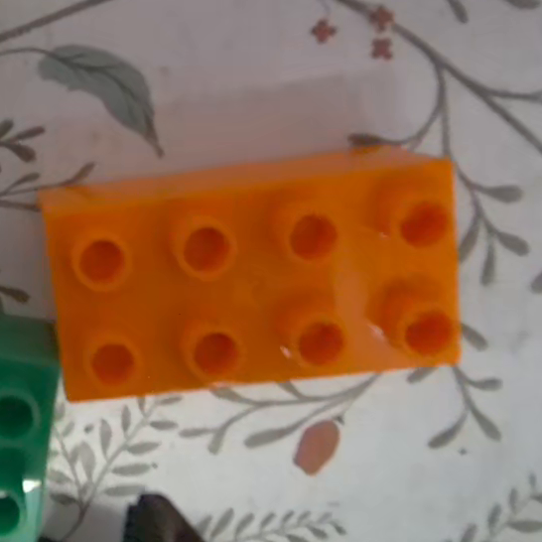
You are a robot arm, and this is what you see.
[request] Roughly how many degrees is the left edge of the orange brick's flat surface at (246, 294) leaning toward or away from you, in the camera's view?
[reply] 21 deg toward me
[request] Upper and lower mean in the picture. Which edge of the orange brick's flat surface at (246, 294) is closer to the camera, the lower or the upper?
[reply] The upper edge
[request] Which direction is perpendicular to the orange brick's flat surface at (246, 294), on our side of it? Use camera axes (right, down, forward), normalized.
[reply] [0.37, 0.29, -0.88]
